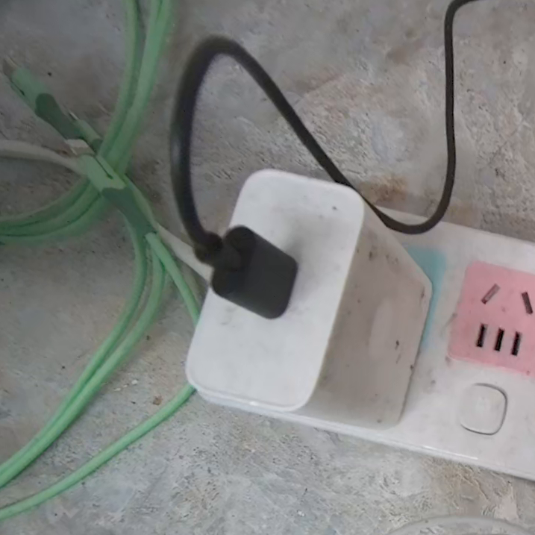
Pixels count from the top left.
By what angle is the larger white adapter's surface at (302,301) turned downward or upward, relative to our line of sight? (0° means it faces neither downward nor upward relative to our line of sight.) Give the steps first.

Normal (right, down, forward): (-0.51, -0.33, -0.80)
Result: 19° up

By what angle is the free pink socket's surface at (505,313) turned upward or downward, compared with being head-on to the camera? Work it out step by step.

Normal (right, down, forward): (-0.52, -0.28, -0.80)
Result: 14° up

